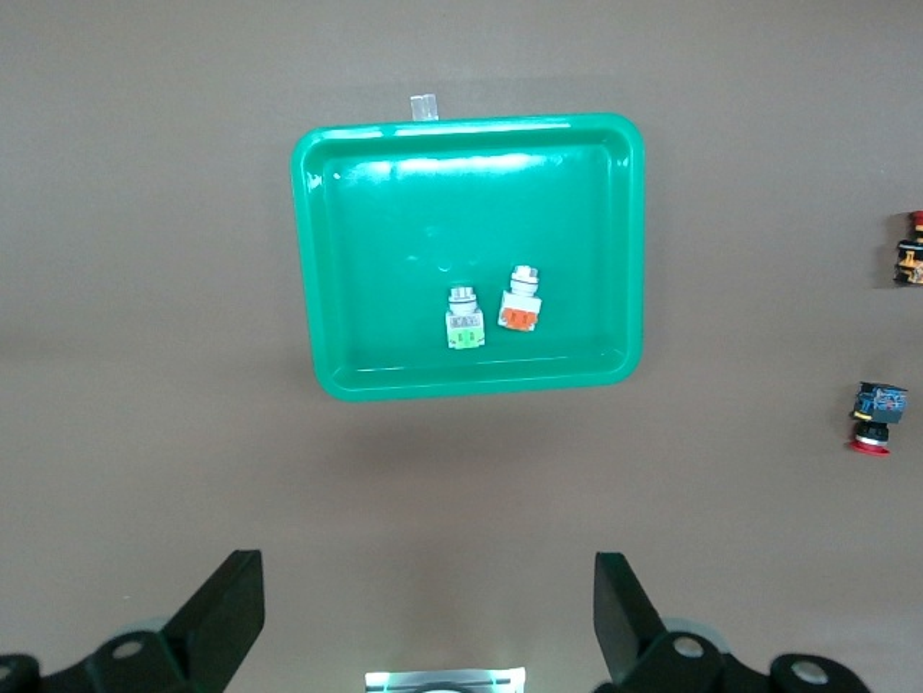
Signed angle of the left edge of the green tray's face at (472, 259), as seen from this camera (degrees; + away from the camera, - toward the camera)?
-4
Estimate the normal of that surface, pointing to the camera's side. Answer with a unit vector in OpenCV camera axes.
(0.05, 0.22, -0.97)
